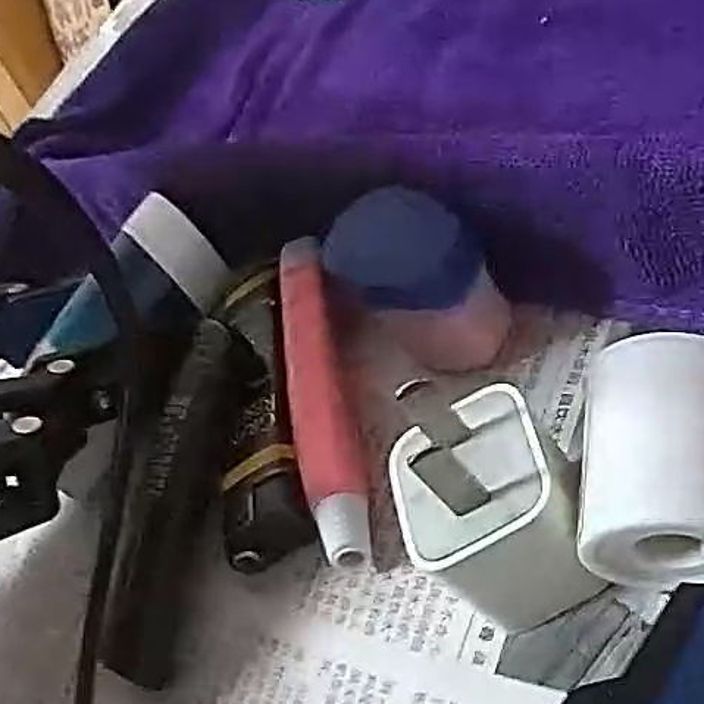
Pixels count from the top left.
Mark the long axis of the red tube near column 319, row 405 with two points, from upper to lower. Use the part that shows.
column 296, row 243 and column 355, row 564
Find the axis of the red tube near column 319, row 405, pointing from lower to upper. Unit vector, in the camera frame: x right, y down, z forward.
[-0.16, -0.70, 0.70]
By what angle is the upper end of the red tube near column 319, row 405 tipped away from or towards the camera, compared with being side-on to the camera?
43 deg away from the camera.
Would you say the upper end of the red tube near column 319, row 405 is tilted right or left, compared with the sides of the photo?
Left.
